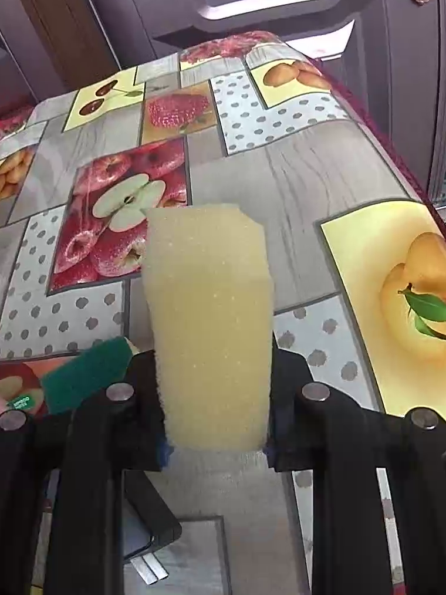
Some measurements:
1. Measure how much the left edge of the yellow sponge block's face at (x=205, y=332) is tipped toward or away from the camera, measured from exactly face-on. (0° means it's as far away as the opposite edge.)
4 deg away
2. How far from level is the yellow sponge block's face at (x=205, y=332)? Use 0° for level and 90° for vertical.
47 deg
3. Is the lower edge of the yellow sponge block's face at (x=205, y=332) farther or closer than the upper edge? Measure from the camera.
farther
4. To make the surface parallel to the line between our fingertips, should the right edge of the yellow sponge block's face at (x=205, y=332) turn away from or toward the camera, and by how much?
turn it 3 deg away from the camera
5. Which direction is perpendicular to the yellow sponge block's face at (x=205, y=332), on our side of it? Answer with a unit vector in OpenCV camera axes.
(-0.03, 0.25, -0.97)
